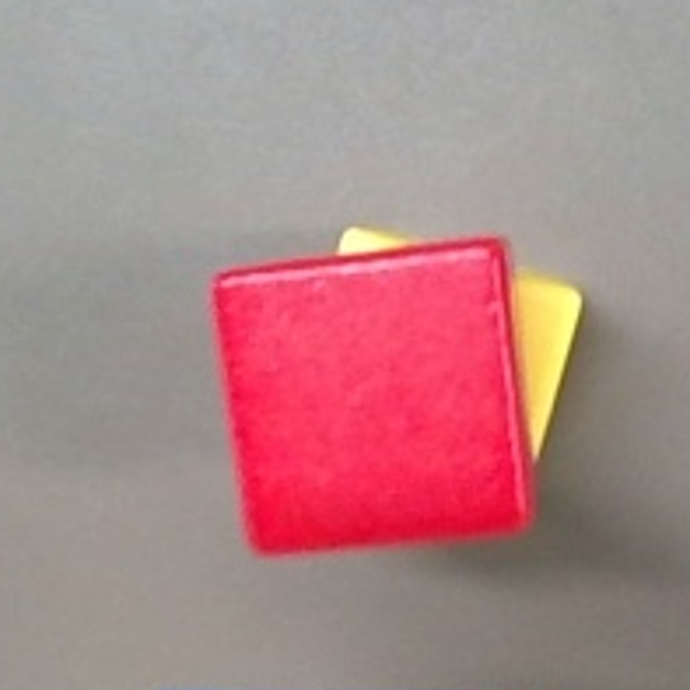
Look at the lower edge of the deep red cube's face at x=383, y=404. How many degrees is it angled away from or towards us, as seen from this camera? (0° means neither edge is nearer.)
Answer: 7 degrees away from us
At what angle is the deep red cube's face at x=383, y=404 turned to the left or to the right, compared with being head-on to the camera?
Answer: 7 degrees to the left
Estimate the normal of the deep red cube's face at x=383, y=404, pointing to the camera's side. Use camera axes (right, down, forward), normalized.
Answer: [-0.16, 0.08, -0.98]
